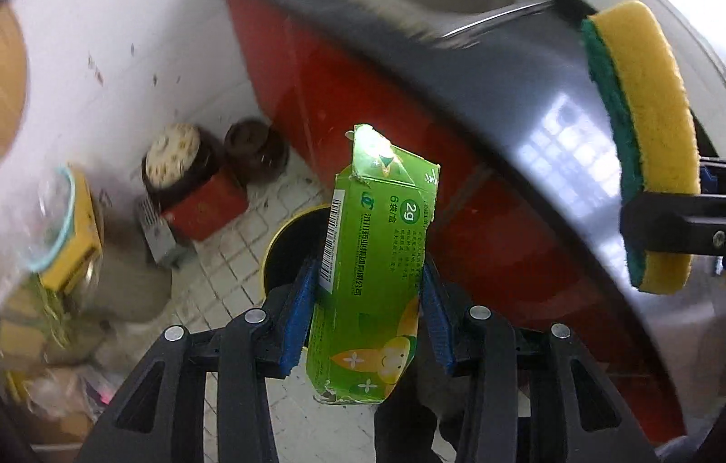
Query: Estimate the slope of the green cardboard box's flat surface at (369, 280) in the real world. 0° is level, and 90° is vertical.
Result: 25 deg.
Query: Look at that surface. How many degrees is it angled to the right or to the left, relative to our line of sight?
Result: Right by 18 deg.
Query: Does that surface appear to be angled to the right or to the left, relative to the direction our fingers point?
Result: Right.
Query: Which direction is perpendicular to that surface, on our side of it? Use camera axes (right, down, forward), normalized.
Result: [0.29, 0.04, -0.96]
